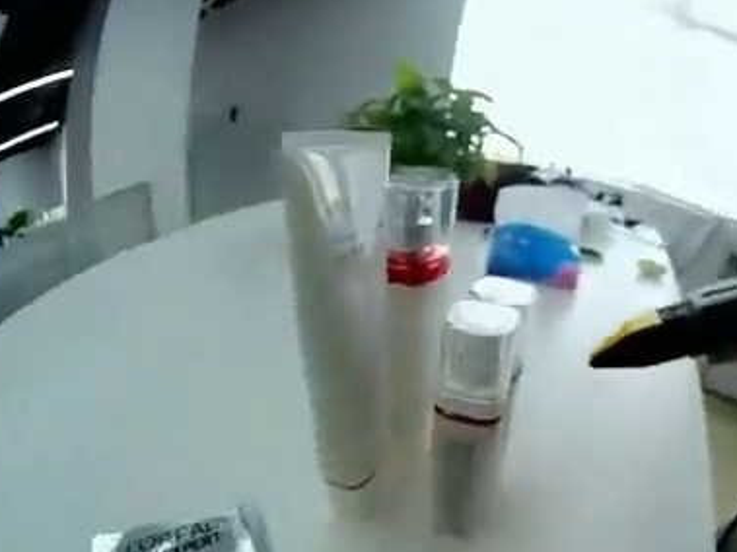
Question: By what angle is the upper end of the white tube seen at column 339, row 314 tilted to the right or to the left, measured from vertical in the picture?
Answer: To the left by 3°.

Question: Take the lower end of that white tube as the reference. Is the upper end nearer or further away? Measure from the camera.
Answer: Nearer.

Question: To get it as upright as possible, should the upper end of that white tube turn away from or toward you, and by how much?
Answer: Turn it toward me by 2°.

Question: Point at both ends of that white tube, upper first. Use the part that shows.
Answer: column 340, row 128 and column 358, row 502

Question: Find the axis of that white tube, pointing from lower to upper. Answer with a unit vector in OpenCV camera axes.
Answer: x=-0.02, y=-0.95, z=-0.30

